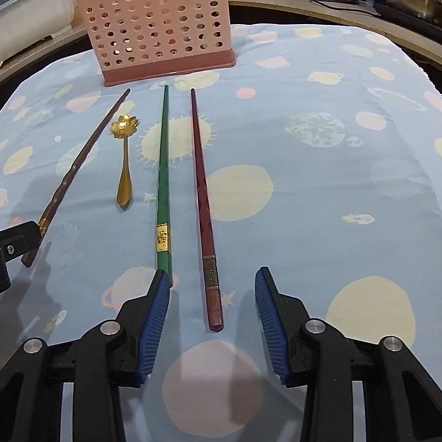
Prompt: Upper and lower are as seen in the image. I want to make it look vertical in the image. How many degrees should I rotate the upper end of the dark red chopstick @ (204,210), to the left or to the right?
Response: turn it 6° to the right

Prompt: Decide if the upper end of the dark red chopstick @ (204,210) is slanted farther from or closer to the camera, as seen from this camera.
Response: farther from the camera

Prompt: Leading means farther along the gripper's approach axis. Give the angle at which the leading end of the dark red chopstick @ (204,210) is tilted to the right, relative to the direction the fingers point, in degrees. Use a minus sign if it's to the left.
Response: -7

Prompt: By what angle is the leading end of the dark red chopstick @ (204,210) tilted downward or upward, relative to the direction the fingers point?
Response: 36° upward

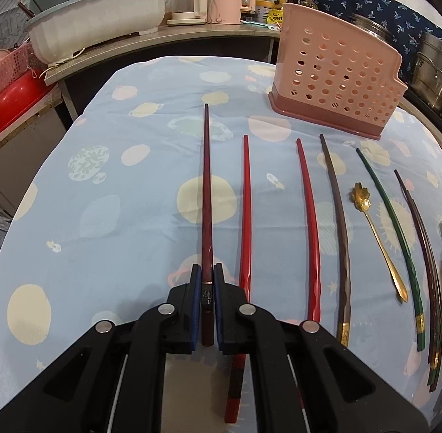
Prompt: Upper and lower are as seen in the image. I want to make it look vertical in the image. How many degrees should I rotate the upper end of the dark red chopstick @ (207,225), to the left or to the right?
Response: 0°

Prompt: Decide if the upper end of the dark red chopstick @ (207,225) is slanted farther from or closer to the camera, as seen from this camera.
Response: farther from the camera

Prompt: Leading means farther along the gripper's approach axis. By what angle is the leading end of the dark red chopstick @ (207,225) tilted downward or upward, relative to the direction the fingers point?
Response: 42° upward

